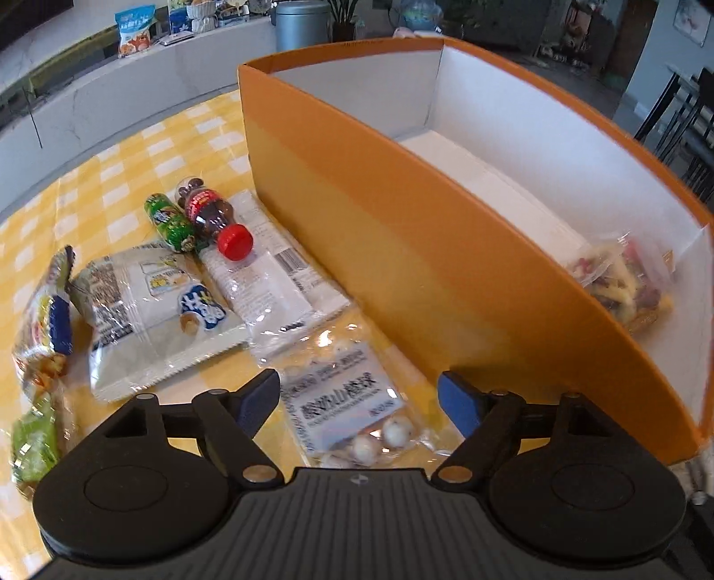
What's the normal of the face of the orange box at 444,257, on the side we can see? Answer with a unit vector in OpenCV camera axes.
[-0.75, 0.52, -0.41]
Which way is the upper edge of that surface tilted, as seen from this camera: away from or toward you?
Toward
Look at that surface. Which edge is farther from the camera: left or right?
Left
